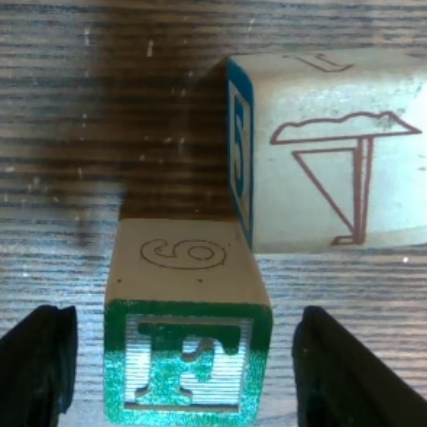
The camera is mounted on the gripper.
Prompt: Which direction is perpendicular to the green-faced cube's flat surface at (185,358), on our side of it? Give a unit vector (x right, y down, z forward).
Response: (0.09, 0.40, -0.91)

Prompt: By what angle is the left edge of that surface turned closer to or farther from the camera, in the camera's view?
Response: 3 degrees closer

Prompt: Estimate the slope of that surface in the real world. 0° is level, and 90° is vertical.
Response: 3 degrees

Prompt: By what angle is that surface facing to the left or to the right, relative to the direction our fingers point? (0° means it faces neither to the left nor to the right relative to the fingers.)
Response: 1 degree right

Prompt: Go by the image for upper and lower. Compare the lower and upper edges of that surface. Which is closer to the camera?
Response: upper

